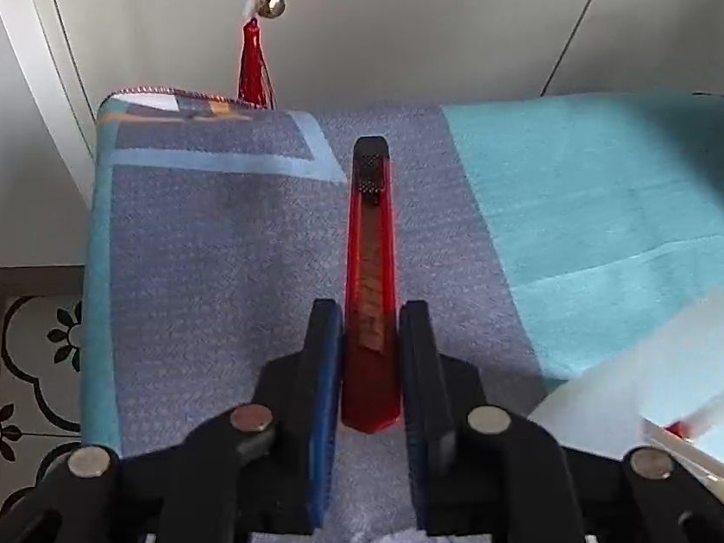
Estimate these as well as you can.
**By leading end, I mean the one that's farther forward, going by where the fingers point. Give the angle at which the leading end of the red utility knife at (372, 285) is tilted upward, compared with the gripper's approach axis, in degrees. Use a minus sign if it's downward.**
27

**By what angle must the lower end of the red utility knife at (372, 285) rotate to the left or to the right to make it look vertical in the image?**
0°.

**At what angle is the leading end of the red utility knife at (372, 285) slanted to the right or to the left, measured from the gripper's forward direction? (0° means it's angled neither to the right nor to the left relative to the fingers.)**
0°.

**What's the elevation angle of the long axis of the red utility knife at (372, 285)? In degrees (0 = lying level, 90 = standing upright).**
12°.

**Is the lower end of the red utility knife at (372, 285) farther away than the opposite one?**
No.

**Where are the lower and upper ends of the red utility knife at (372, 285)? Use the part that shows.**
(371, 433) and (373, 136)

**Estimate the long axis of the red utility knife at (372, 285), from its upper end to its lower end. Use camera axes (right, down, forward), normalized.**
x=-0.02, y=0.79, z=-0.61

